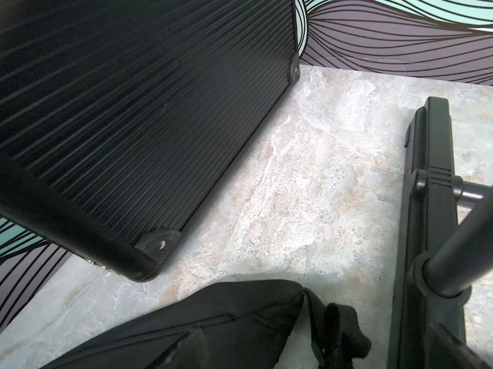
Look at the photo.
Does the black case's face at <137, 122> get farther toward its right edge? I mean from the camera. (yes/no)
yes
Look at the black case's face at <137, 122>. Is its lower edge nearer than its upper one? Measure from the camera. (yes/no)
no
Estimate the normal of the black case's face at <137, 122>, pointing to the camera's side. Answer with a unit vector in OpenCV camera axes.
(0.84, 0.25, -0.49)
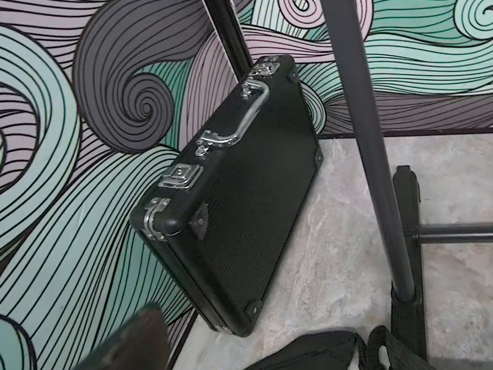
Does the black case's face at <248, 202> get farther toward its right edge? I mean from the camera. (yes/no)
yes
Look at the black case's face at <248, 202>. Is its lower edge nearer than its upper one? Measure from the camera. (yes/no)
no
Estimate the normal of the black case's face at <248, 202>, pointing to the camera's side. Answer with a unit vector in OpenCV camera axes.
(0.83, 0.12, -0.55)
